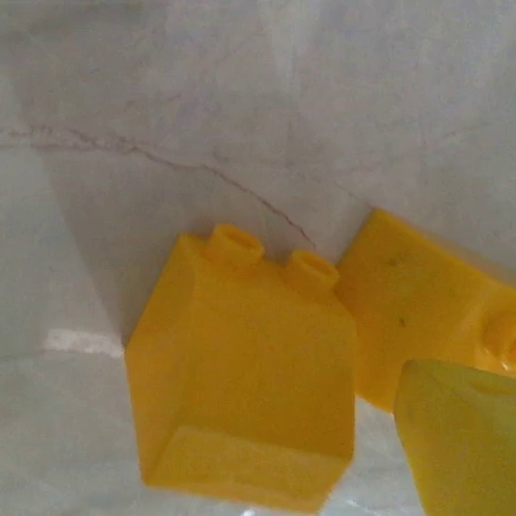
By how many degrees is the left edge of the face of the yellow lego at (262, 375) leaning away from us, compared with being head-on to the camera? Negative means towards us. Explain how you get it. Normal (right, down, forward): x=0.49, y=-0.31, z=-0.82
Result: -30
